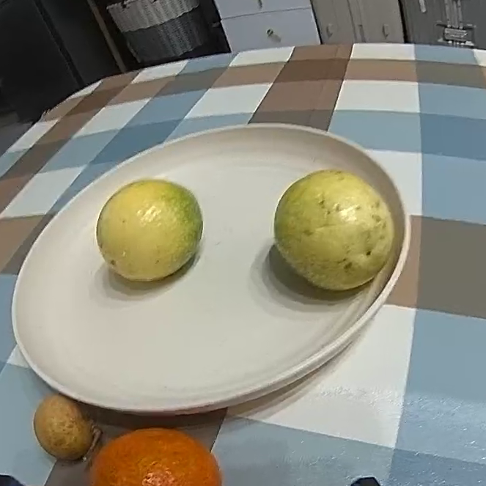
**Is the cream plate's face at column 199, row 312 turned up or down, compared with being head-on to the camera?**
up

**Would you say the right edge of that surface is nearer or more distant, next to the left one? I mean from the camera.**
nearer

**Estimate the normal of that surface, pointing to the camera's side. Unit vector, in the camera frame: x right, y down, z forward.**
x=-0.22, y=-0.74, z=-0.64

